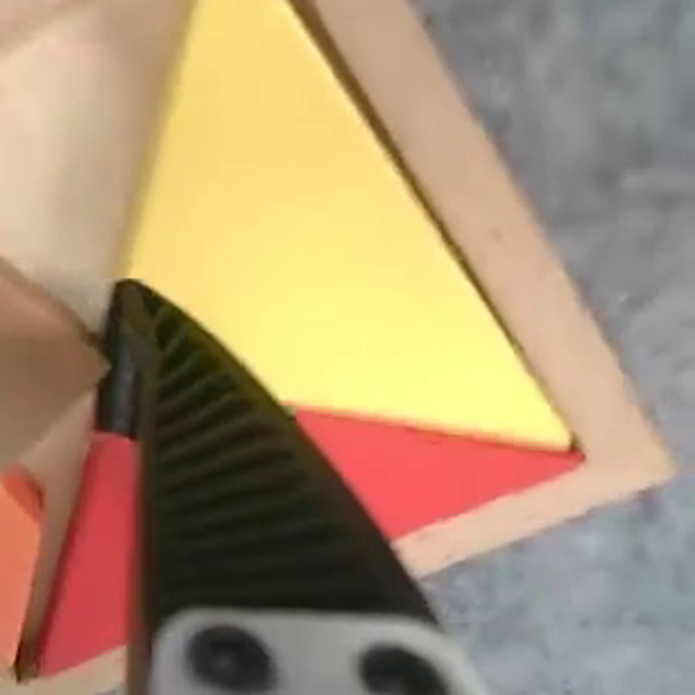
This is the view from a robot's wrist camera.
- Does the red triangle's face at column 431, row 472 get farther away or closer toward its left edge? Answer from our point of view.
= Closer
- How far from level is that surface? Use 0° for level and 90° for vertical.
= 4°
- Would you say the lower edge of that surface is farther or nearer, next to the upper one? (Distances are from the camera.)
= Farther
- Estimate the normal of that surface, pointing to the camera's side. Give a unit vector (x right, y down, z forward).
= [0.32, 0.61, -0.73]
